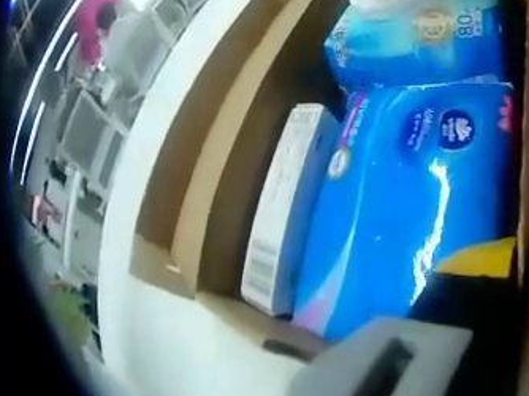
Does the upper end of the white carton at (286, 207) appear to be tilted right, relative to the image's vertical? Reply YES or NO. YES
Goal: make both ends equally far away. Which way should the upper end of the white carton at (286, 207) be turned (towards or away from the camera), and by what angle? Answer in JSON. {"turn": "towards", "degrees": 9}
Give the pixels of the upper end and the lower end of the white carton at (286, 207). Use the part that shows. (321, 105) and (264, 312)
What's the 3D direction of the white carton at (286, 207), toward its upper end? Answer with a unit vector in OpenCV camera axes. (0.36, -0.92, 0.14)
